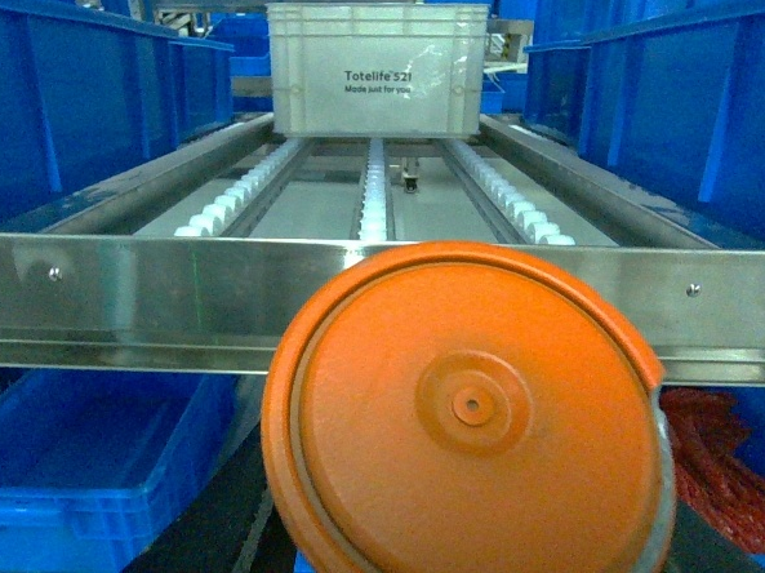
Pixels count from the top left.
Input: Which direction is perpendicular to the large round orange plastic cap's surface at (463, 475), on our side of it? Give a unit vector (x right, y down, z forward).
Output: (0.07, -0.17, -0.98)
